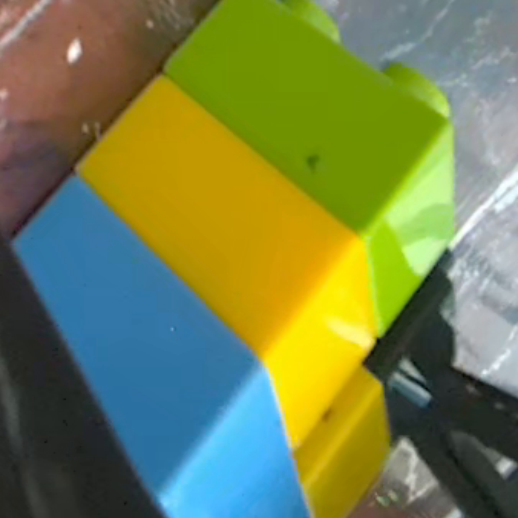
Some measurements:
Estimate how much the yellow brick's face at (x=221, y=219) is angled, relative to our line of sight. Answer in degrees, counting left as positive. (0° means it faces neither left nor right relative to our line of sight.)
-10

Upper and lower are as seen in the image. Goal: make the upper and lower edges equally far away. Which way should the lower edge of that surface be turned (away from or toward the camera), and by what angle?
Turn it 8 degrees away from the camera

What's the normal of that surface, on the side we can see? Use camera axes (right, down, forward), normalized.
x=0.20, y=-0.11, z=-0.97

